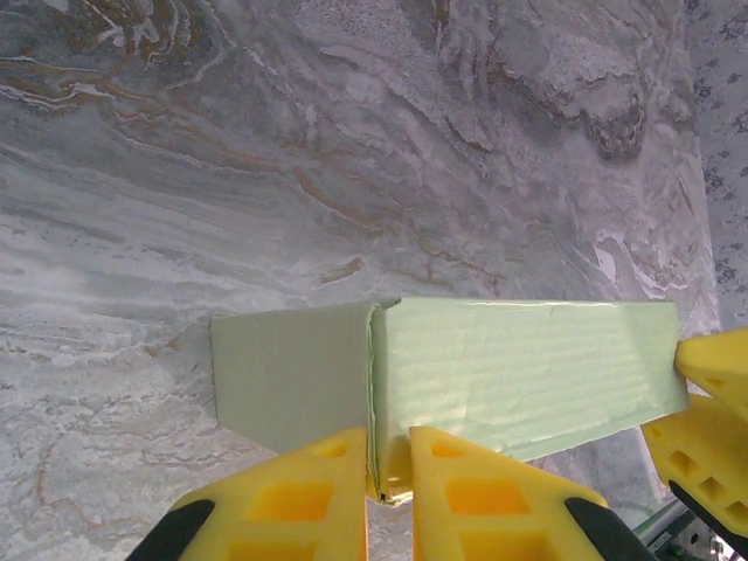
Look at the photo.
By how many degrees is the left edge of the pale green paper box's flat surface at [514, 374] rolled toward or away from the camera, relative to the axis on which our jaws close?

Toward by 36°

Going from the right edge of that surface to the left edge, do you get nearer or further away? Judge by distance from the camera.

Nearer

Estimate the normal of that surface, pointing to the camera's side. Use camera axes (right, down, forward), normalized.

(0.57, -0.11, -0.81)

